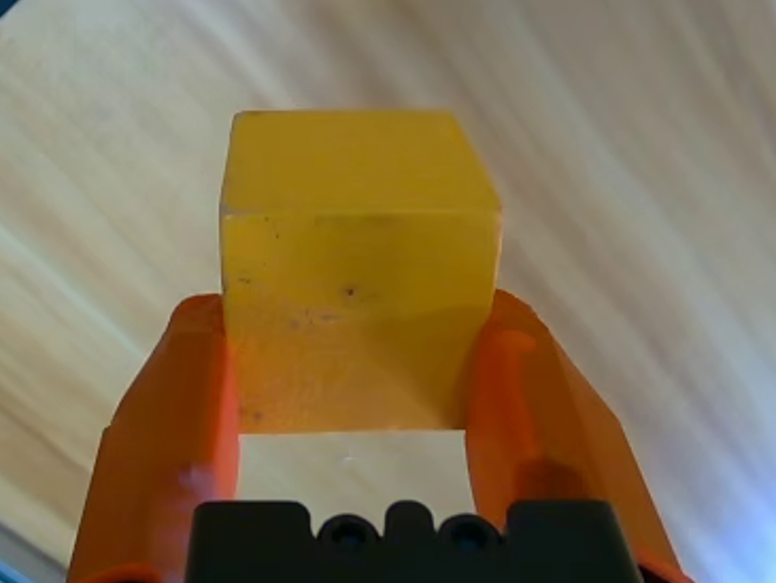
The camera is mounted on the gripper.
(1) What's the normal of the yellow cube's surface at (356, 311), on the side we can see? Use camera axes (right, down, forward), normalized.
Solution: [0.08, 0.55, -0.83]
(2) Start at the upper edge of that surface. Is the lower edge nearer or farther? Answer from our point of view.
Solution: Farther
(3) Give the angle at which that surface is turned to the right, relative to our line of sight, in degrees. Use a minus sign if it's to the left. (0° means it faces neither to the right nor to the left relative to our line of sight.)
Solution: 4
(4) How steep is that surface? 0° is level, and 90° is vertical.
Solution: 4°
